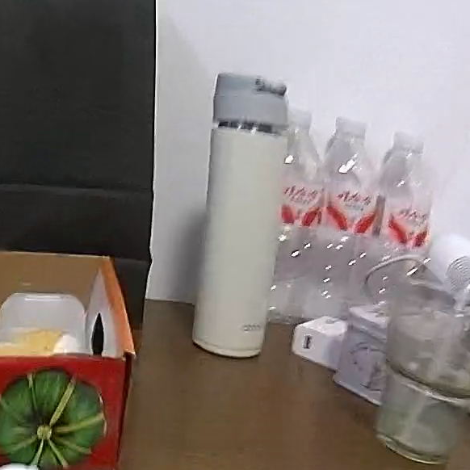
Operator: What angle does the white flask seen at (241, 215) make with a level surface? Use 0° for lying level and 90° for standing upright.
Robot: 89°
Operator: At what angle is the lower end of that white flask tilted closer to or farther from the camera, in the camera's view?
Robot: 6° farther
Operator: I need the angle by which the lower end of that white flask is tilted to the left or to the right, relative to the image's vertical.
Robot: 6° left
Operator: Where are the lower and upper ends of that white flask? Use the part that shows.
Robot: (223, 355) and (251, 76)
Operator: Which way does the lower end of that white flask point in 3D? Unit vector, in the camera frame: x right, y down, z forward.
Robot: (-0.14, 0.98, 0.13)
